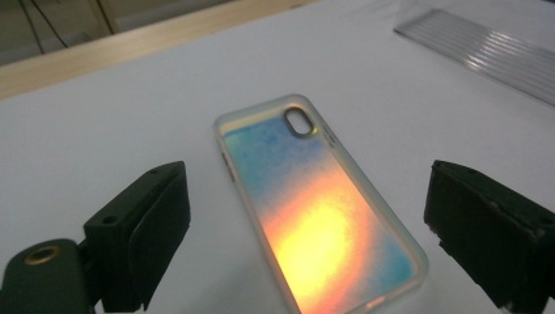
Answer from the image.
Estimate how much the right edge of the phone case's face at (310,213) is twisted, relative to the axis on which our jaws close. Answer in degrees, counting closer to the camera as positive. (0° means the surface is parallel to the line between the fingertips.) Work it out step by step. Normal (right, down, forward): x=0.03, y=-0.62, z=-0.79
Line between the fingertips: x=1.00, y=0.01, z=0.00
Result: -2
